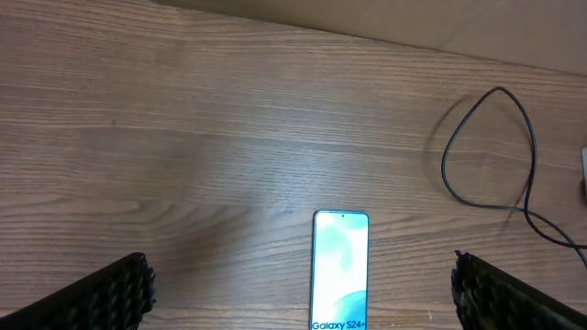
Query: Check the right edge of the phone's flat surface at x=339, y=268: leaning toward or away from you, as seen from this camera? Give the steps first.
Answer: Normal (right, down, forward): [0.17, -0.10, -0.98]
Result: away from me
